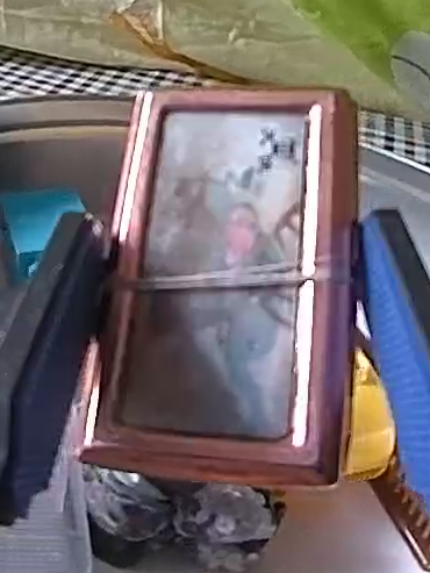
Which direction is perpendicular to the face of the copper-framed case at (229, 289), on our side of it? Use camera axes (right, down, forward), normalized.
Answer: (-0.11, -0.31, -0.94)
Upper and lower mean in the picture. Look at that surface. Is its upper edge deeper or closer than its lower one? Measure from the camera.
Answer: deeper
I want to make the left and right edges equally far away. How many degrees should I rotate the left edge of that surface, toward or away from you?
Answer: turn it 6 degrees toward me
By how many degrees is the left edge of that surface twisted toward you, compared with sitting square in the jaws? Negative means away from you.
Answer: -6
